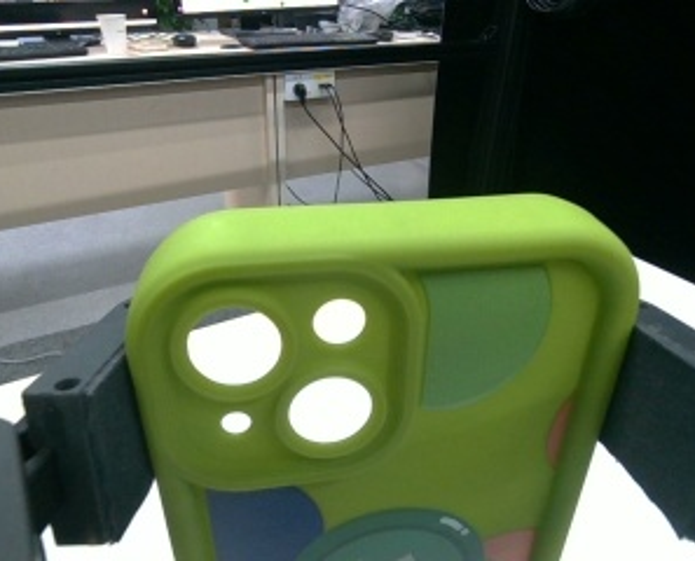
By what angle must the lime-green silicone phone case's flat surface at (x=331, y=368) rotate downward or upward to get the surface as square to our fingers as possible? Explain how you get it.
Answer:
Normal (right, down, forward): (0.14, 0.39, -0.91)
Fingers: (-0.02, -0.30, 0.95)
Result: Turn it 6° up.
